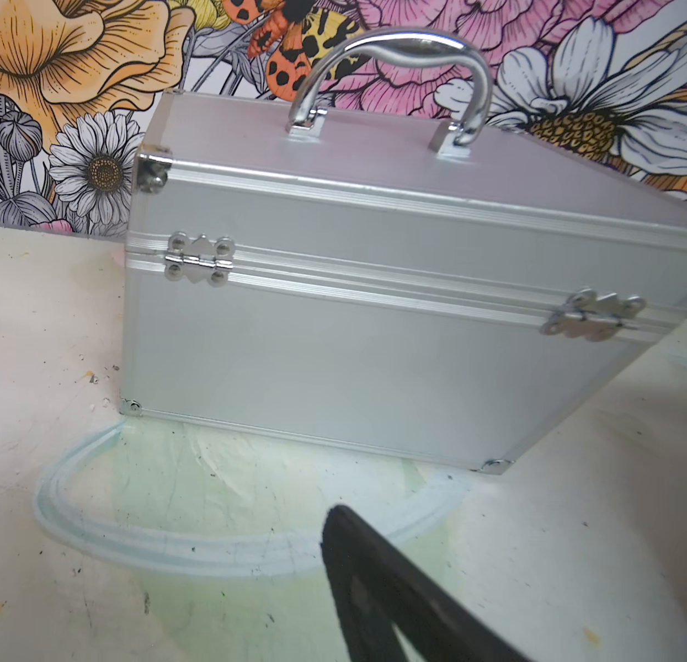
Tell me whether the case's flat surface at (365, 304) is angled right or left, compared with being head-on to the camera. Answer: Right
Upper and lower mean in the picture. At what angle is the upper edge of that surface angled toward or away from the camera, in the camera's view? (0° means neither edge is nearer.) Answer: Toward by 37 degrees
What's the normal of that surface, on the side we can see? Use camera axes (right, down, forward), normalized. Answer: x=0.26, y=0.63, z=-0.73
